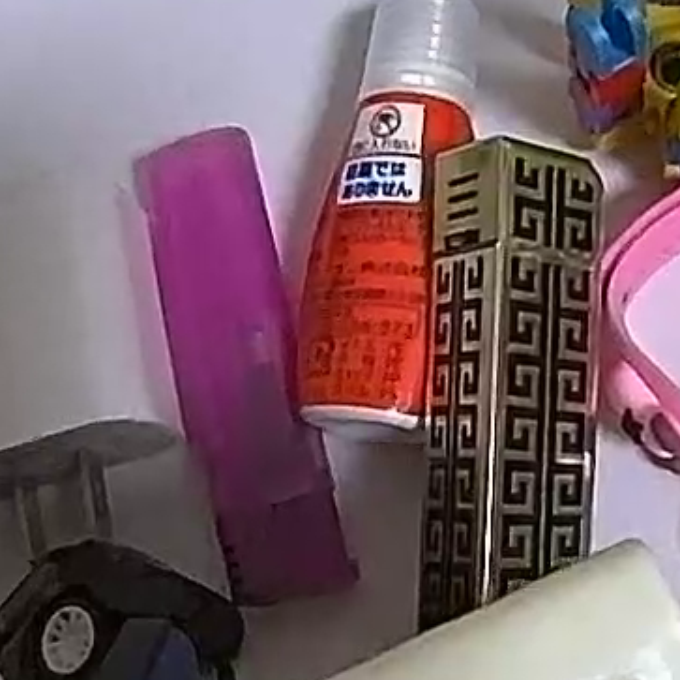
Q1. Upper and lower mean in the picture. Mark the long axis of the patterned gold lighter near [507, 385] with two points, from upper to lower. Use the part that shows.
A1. [514, 137] and [497, 632]

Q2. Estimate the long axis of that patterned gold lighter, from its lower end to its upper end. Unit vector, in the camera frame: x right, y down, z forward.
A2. [0.05, -0.99, 0.14]

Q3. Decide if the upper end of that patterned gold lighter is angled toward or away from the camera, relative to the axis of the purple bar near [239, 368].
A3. Toward the camera.

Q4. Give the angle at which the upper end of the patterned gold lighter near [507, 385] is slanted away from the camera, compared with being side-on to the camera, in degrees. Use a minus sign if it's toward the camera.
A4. 6

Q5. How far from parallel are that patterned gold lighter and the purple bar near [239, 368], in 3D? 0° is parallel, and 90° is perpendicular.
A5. 19°.

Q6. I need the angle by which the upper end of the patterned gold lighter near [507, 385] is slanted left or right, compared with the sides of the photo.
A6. Right by 2°.

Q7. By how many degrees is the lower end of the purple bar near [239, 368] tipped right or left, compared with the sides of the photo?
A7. Right by 12°.

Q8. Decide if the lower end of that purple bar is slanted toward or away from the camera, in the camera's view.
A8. Toward the camera.

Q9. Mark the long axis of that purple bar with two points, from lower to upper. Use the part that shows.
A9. [290, 602] and [194, 133]

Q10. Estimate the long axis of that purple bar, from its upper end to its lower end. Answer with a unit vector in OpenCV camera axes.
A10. [0.22, 0.92, -0.31]

